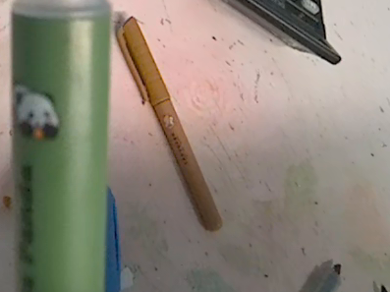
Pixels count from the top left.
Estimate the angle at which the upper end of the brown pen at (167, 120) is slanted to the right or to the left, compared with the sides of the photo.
24 degrees to the left.
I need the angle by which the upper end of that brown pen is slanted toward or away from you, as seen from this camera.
3 degrees away from me.
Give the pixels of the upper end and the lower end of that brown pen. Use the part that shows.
(121, 19) and (217, 229)
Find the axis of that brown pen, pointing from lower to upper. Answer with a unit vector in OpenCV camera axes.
(-0.44, -0.90, 0.00)
